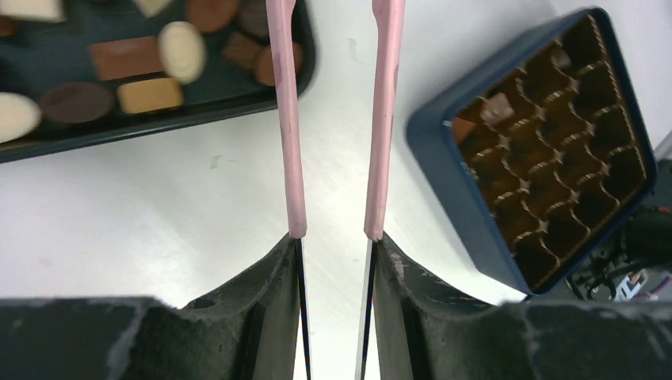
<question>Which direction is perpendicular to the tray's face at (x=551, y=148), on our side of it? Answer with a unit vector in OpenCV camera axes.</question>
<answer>(0.26, 0.16, -0.95)</answer>
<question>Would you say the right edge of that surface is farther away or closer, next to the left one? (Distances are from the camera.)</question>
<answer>farther away</answer>
